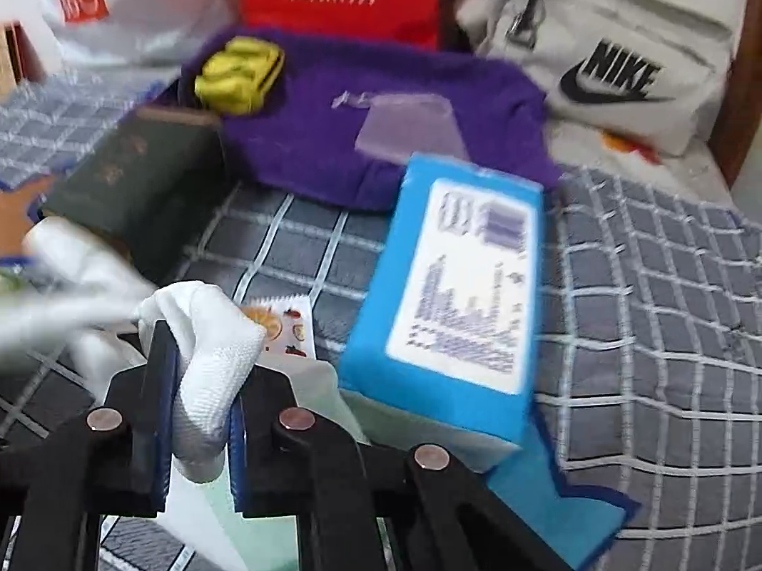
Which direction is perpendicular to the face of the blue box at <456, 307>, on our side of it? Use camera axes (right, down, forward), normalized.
x=0.11, y=-0.56, z=-0.82
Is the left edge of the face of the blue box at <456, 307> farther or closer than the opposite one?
Closer
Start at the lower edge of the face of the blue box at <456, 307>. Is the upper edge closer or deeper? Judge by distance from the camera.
Deeper
